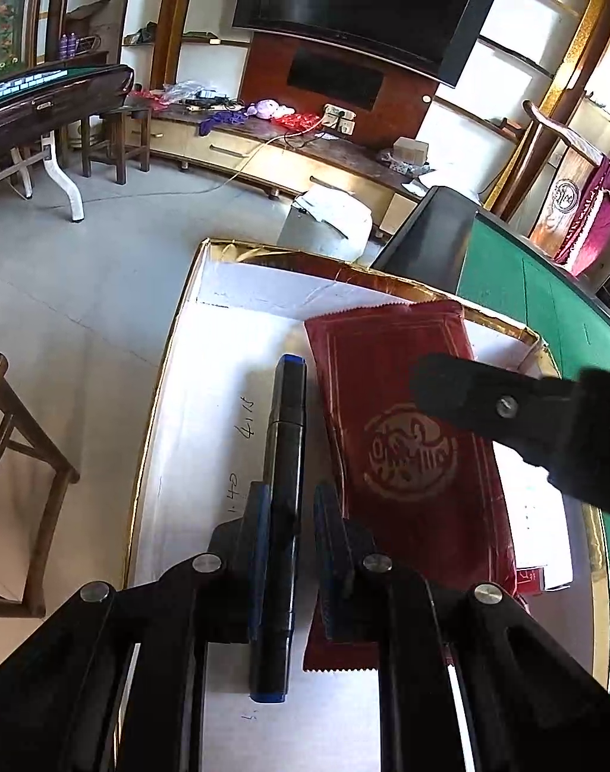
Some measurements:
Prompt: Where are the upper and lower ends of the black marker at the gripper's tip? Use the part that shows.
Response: [292, 354] and [272, 703]

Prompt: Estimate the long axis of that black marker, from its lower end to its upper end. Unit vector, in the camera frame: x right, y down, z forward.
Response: x=0.03, y=-0.83, z=0.56

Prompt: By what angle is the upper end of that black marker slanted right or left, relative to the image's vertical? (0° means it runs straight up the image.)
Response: right by 3°

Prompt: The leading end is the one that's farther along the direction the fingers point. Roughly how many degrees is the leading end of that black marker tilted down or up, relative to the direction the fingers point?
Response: up by 43°

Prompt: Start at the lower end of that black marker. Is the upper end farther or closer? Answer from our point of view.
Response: farther

